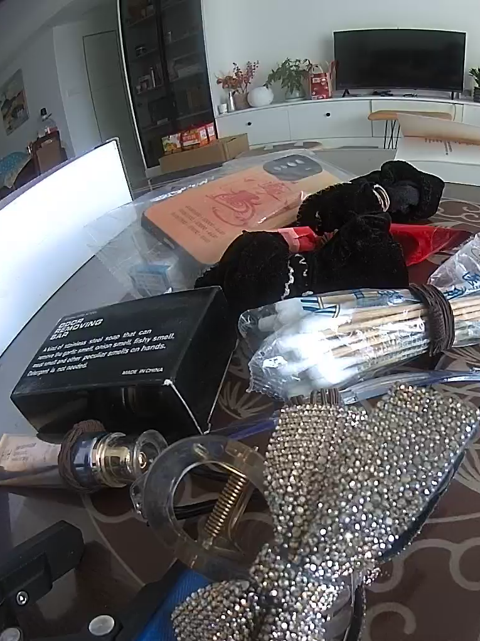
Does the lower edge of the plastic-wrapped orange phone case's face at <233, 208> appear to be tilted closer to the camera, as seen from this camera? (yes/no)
Yes

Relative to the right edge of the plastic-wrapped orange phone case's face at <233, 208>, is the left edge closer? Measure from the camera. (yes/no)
Yes

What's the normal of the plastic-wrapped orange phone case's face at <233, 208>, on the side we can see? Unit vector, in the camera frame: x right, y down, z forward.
[0.09, -0.64, -0.76]

